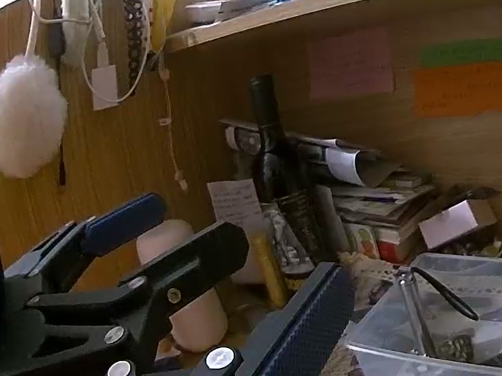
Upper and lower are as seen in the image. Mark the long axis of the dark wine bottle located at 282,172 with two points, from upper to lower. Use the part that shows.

254,77 and 319,264

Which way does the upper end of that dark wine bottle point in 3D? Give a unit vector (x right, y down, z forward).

(-0.35, -0.94, 0.00)

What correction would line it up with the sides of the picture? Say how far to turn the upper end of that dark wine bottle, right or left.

Turn it right by 19°

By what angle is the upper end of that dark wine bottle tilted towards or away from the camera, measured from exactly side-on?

0°

